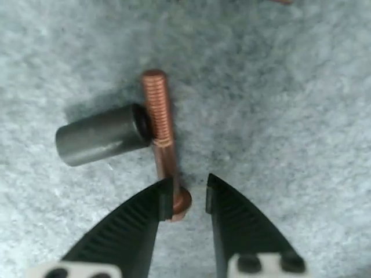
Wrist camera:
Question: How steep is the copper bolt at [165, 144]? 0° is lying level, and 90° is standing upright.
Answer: 1°

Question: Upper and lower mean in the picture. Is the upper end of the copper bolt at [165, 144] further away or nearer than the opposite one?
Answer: Nearer

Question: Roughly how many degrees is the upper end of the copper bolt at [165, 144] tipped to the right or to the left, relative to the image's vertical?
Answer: 13° left

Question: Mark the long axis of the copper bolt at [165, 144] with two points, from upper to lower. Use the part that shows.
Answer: [148, 70] and [182, 219]

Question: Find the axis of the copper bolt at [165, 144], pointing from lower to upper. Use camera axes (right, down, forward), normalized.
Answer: x=-0.13, y=-0.78, z=-0.62

